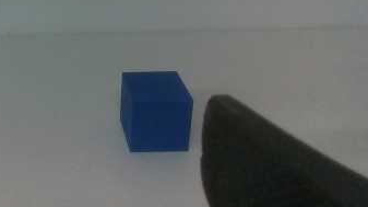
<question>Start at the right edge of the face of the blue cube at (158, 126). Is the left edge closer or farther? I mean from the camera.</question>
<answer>Closer</answer>
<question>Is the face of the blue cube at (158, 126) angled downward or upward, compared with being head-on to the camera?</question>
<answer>Down</answer>
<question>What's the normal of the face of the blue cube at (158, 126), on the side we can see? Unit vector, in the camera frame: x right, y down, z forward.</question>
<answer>x=0.28, y=0.53, z=-0.80</answer>
